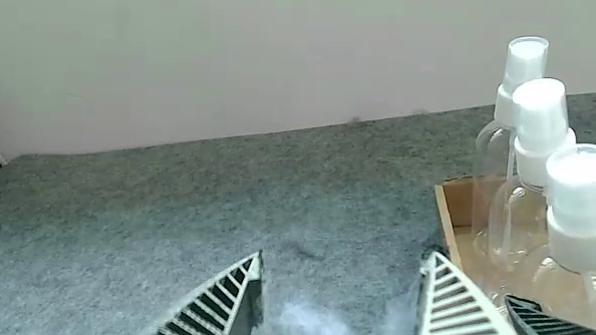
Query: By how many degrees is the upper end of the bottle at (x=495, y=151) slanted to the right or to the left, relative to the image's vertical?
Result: To the right by 14 degrees
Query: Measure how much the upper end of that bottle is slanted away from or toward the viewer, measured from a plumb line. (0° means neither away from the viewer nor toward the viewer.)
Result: Toward the viewer by 6 degrees
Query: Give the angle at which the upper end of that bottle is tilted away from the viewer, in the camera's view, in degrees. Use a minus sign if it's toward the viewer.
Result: -42
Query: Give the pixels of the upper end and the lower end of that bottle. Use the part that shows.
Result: (x=523, y=36) and (x=469, y=256)
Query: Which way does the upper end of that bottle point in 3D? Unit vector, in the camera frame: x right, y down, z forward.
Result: [-0.13, -0.73, -0.67]
